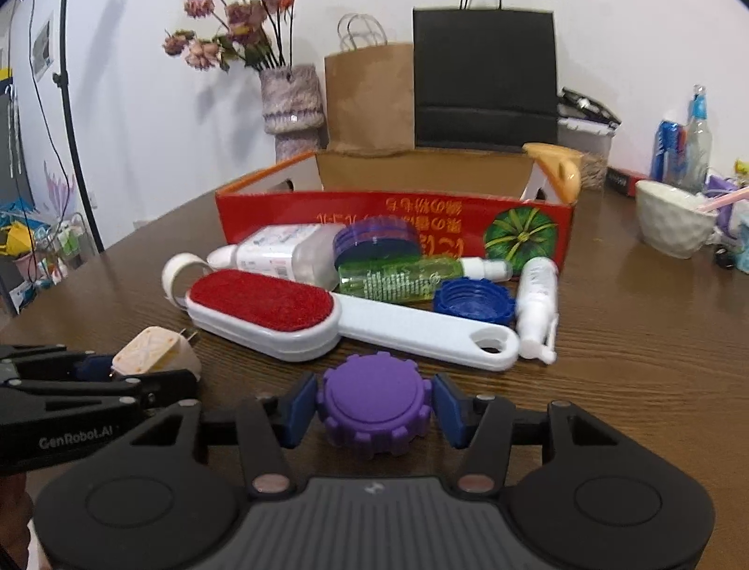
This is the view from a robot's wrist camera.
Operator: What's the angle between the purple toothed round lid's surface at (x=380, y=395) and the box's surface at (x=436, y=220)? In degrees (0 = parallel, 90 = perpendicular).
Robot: 84 deg
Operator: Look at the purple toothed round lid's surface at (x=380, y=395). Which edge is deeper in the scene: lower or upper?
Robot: upper
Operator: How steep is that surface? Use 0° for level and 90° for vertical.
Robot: 7 deg
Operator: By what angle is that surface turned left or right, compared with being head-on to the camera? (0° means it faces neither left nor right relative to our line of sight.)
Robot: left by 3 deg
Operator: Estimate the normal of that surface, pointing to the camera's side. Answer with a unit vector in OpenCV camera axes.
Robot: [-0.05, -0.79, -0.61]
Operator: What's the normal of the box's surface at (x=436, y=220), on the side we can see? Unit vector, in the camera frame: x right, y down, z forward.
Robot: [-0.30, 0.50, -0.81]
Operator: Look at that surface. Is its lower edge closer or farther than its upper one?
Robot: farther
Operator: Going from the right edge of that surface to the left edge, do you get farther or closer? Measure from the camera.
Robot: farther
